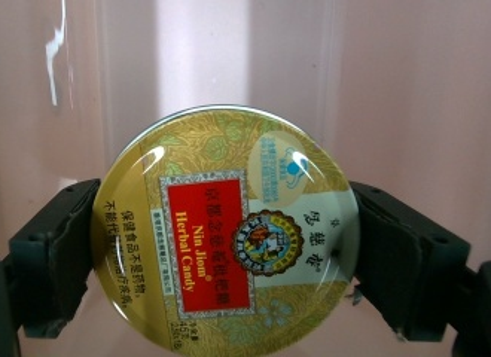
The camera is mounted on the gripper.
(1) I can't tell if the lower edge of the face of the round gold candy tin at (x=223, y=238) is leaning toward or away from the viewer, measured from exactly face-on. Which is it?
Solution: Away
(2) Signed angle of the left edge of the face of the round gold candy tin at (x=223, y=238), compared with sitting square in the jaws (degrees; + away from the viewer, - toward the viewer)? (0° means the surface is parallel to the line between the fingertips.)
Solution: 3
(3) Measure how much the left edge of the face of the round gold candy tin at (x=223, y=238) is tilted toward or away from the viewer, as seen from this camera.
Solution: Toward by 4 deg
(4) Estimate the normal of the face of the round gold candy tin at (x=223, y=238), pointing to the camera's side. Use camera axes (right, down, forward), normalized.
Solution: [0.13, 0.20, -0.97]
